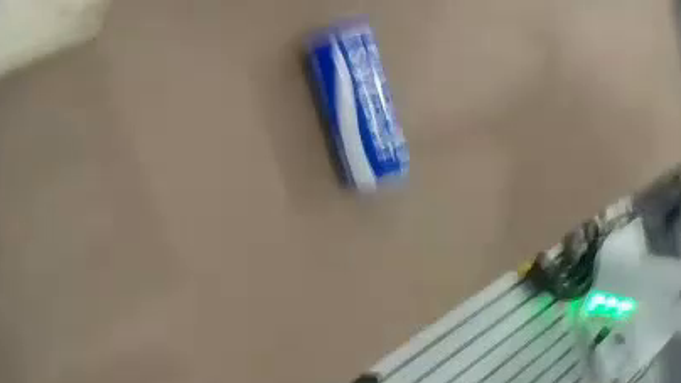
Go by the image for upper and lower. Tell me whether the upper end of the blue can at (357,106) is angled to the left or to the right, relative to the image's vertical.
left

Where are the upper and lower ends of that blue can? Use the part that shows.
(333,26) and (383,186)

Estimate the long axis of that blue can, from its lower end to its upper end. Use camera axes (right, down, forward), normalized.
x=-0.33, y=-0.94, z=-0.13

